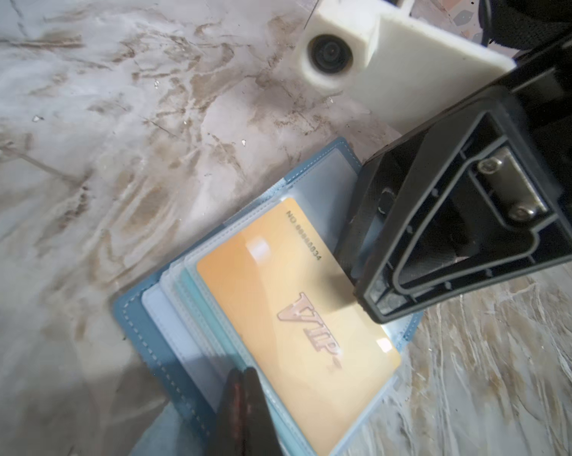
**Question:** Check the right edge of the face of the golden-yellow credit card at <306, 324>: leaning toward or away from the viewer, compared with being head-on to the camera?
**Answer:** Away

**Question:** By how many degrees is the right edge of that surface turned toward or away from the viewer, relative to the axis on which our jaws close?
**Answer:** 15 degrees away

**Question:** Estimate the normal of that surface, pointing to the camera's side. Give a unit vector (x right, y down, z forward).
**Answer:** [0.42, -0.32, -0.85]

